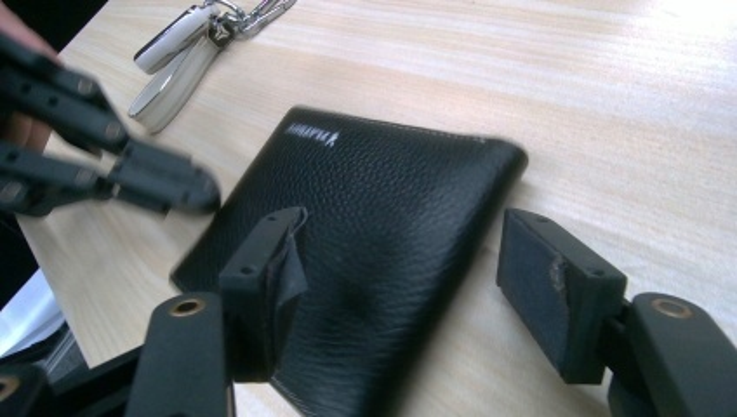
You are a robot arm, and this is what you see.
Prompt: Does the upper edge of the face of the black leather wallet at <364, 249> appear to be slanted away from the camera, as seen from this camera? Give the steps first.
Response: Normal (right, down, forward): [-0.41, -0.44, -0.80]
Result: yes

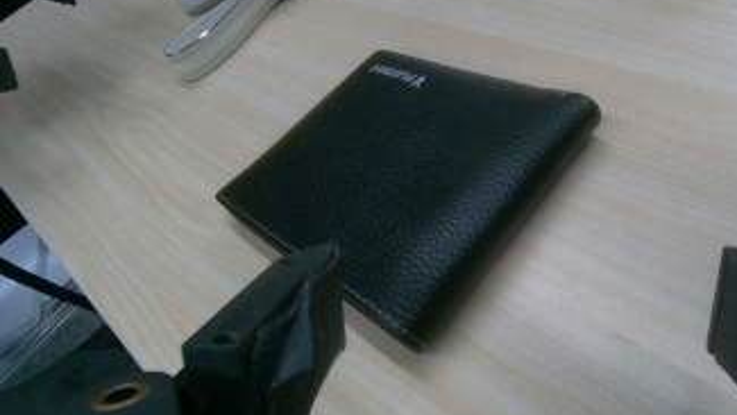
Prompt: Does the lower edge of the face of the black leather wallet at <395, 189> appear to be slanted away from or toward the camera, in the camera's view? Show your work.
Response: Normal (right, down, forward): [-0.46, -0.57, -0.68]
Result: toward

